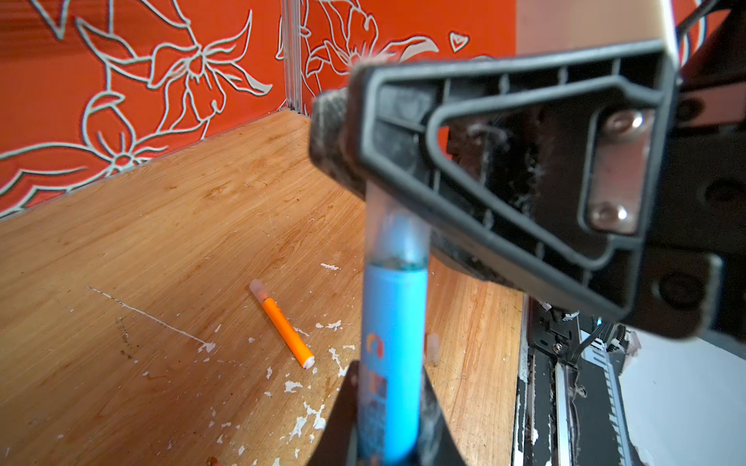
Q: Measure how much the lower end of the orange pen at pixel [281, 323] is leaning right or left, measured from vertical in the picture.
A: Right by 34 degrees
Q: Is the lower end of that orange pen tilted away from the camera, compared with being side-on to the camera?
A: Nope
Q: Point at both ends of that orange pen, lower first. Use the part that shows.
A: [311, 367] and [252, 280]
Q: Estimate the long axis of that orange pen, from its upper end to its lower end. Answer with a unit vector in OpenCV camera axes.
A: x=0.68, y=0.58, z=-0.45
